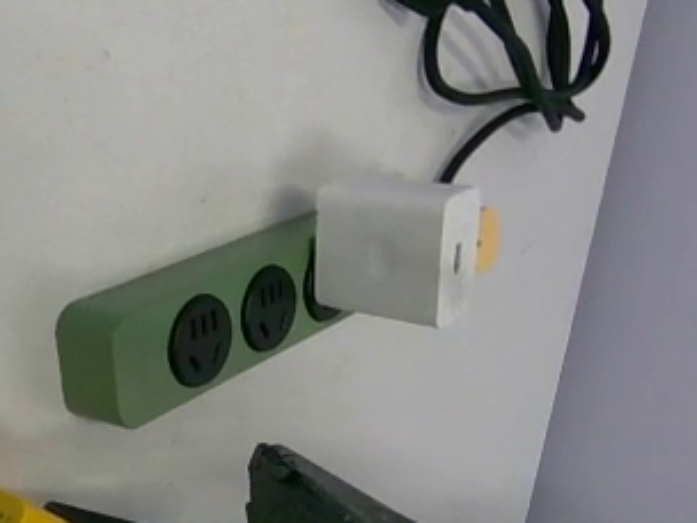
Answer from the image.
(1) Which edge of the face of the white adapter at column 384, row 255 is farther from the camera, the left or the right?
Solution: the left edge
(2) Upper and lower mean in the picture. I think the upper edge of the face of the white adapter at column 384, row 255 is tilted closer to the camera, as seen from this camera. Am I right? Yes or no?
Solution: yes
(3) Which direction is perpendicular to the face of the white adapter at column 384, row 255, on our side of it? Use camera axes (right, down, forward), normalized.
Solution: x=-0.52, y=0.24, z=-0.82
